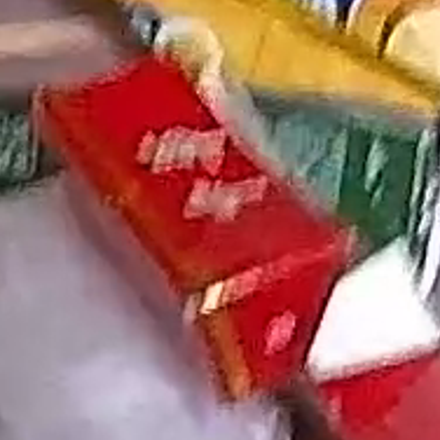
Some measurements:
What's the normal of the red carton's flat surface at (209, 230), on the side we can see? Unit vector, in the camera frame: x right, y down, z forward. x=-0.04, y=-0.79, z=-0.62
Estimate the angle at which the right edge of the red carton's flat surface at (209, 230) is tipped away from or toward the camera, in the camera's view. 4 degrees toward the camera
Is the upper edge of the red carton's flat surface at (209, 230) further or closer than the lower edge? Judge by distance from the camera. further
